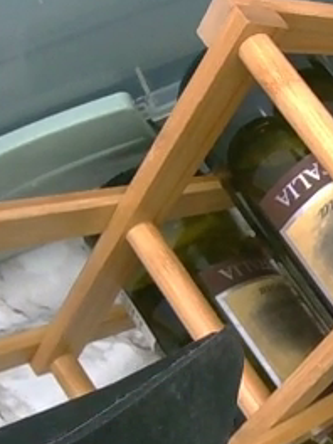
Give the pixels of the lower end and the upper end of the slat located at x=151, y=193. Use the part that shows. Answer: x=43, y=372 and x=253, y=26
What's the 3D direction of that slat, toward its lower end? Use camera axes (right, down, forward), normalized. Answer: (-0.38, 0.63, 0.68)
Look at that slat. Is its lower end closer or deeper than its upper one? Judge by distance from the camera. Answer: deeper
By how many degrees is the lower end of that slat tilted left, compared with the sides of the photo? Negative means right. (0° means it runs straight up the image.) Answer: 31
